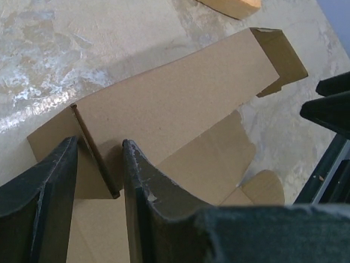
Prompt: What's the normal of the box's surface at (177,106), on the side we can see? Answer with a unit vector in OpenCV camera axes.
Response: (0.61, -0.24, -0.76)

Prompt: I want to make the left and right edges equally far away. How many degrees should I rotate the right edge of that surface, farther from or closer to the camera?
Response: Turn it closer to the camera by 40 deg

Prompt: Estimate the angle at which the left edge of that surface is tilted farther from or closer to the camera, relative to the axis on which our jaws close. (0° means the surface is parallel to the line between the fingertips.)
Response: Closer by 26 deg

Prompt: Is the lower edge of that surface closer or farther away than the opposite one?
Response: Closer

